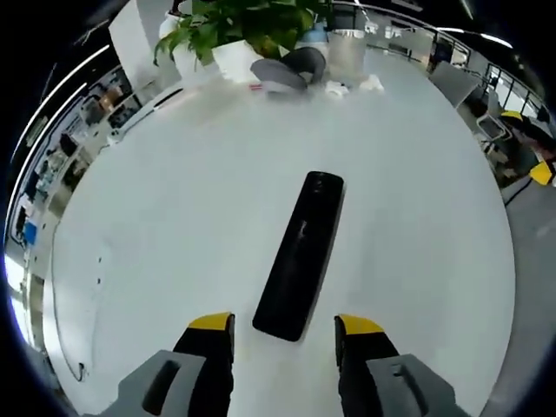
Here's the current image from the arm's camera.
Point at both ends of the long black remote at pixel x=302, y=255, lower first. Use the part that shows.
x=276, y=336 and x=325, y=172

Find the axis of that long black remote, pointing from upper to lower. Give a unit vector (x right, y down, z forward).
[-0.32, 0.84, -0.44]

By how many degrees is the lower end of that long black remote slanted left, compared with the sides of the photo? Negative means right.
17

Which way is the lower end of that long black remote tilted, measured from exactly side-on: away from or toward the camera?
toward

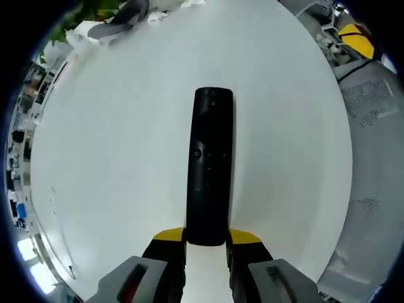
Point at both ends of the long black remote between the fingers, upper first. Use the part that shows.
x=213, y=87 and x=206, y=245

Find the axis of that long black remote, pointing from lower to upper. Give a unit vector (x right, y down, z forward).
[0.05, -0.99, 0.11]

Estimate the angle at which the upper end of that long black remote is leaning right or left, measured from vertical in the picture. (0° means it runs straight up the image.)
3 degrees right

